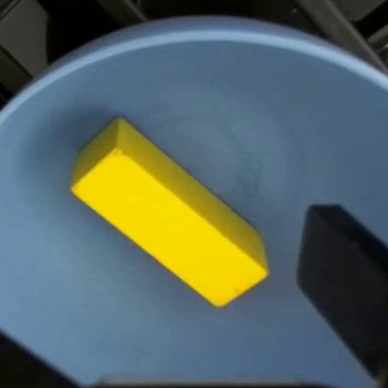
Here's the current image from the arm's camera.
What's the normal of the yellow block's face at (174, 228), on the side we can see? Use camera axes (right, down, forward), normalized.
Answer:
(0.04, 0.51, -0.86)
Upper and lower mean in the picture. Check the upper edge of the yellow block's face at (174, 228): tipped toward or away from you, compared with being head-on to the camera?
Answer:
toward
